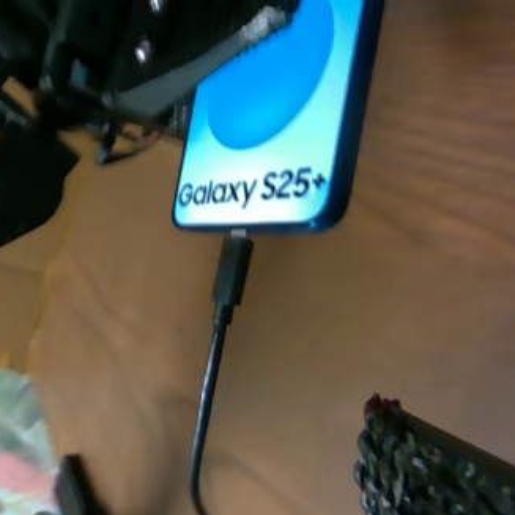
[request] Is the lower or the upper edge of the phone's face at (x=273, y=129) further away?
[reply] the upper edge
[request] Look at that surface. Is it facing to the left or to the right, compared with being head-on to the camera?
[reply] left
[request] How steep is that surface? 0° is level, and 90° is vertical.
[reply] 9°
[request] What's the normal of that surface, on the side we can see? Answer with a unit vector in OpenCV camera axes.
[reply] [-0.67, -0.19, -0.72]
